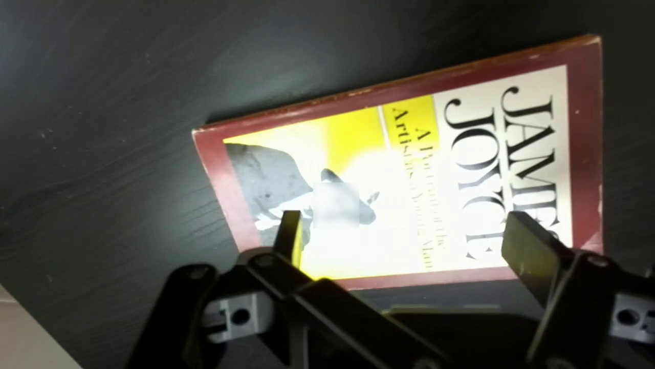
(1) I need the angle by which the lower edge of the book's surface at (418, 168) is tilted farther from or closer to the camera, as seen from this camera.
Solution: Farther by 24°.
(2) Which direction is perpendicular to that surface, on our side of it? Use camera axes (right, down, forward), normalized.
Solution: [-0.22, 0.44, -0.87]
